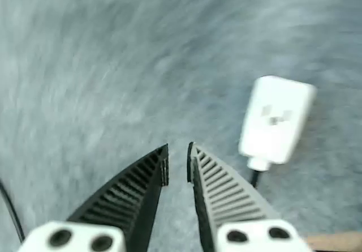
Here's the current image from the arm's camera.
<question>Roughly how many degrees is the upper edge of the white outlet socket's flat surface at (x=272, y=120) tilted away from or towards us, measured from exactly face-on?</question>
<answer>7 deg towards</answer>
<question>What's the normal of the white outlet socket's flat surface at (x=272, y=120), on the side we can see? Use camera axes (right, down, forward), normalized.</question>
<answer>(-0.28, 0.14, -0.95)</answer>
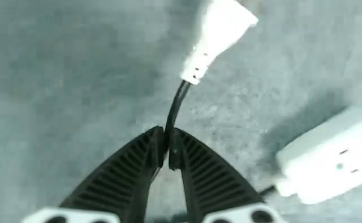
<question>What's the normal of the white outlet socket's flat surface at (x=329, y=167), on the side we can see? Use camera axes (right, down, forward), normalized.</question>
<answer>(-0.12, 0.37, -0.92)</answer>
